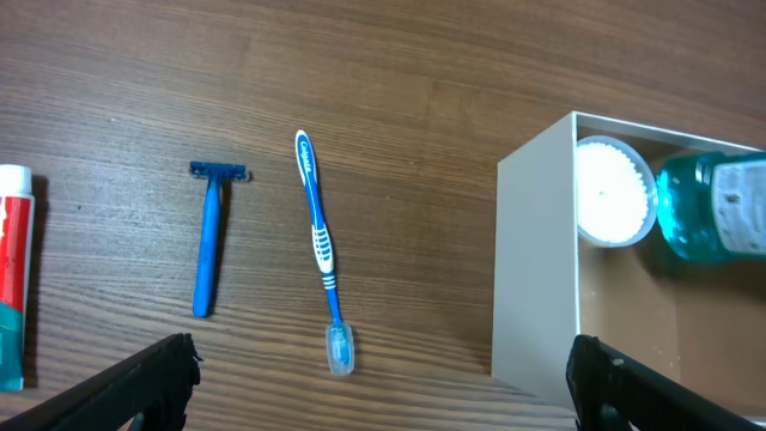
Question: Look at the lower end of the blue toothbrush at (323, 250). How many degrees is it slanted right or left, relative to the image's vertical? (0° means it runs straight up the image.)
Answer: Right by 11 degrees.

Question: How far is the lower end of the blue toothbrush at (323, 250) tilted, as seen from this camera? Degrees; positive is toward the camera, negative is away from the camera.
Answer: 7

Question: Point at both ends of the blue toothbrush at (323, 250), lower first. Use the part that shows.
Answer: (347, 374) and (300, 130)

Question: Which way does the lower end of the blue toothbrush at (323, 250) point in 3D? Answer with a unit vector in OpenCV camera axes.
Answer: (0.21, 0.96, -0.17)

